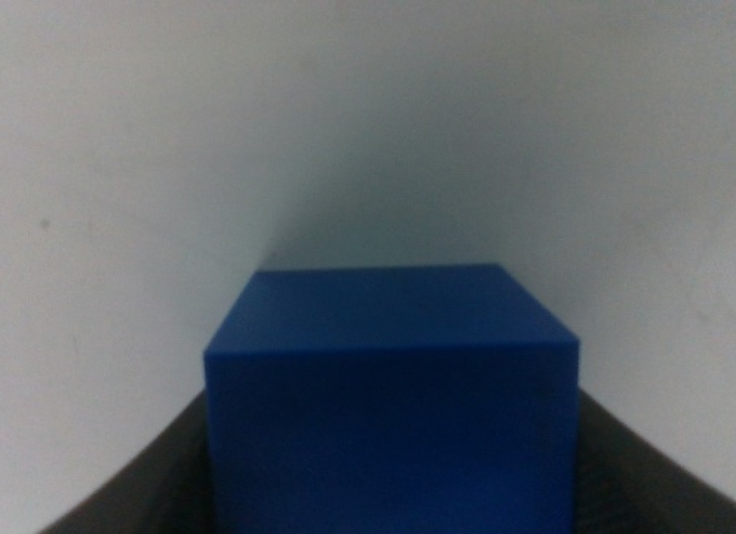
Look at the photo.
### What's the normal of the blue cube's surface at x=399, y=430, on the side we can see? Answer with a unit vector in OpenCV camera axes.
x=0.05, y=0.13, z=-0.99

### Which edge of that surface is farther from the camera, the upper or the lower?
The lower edge

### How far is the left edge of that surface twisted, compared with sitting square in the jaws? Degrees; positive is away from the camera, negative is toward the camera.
-3

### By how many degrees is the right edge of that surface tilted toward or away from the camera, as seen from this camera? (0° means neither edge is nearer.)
Away from the camera by 6°

